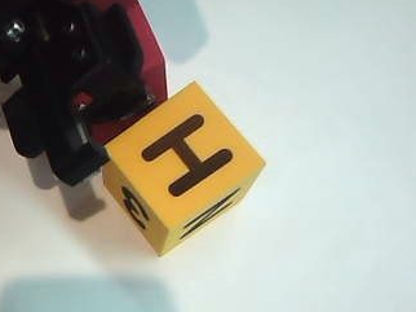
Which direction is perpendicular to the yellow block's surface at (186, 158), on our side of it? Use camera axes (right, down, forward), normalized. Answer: [0.12, -0.39, -0.91]
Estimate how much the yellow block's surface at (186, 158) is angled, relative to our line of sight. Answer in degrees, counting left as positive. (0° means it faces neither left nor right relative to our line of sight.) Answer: -6
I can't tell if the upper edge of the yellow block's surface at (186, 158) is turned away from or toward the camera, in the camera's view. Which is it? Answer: Away.
